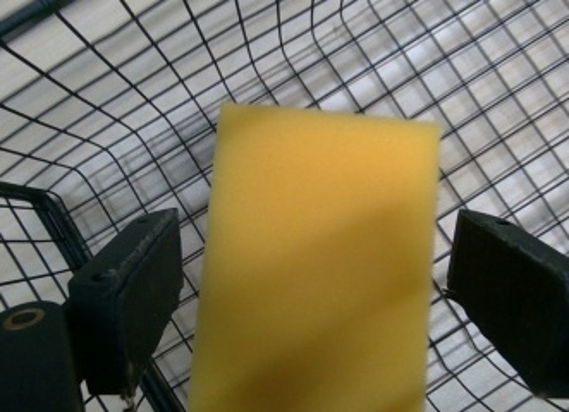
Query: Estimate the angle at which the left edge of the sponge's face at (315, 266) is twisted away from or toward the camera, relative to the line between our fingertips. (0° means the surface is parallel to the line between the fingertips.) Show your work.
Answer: Normal (right, down, forward): (0.00, -0.09, -1.00)
Line between the fingertips: (1.00, 0.00, 0.00)
Result: 0 degrees
